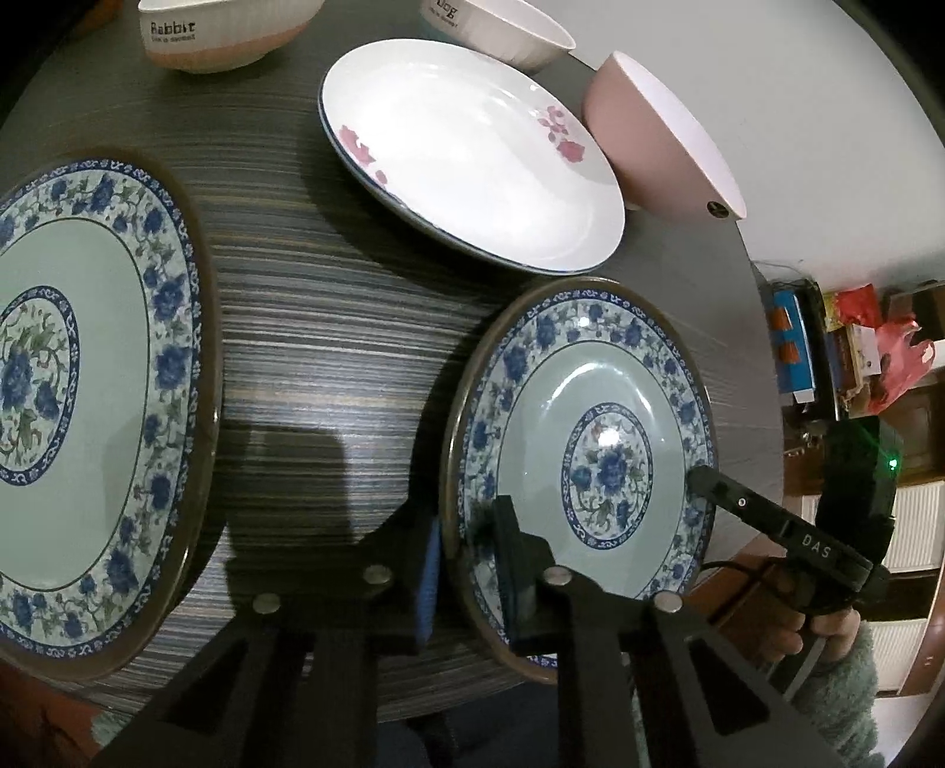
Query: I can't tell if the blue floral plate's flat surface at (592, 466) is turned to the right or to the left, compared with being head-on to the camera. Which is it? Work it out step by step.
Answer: Normal (right, down, forward): (0.48, -0.17, -0.86)
Result: Right.
